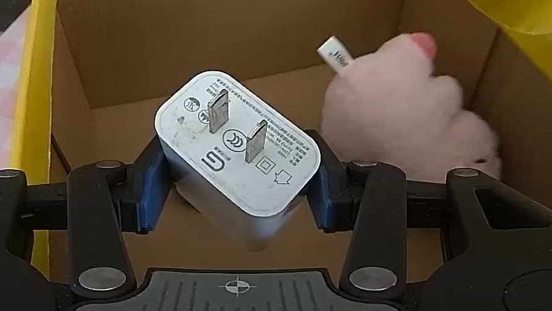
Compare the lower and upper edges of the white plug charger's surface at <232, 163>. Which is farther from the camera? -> upper
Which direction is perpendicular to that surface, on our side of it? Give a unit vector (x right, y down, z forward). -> x=0.09, y=-0.40, z=-0.91
